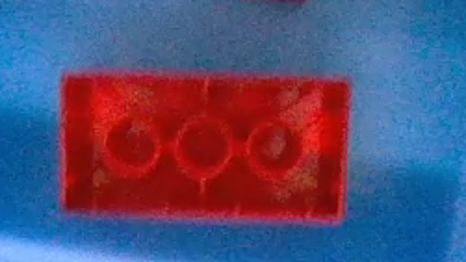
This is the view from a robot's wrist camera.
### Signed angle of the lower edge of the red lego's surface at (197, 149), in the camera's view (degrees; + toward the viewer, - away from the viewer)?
-4

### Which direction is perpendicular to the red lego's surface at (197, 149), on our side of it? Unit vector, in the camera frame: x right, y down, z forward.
x=0.02, y=0.04, z=-1.00

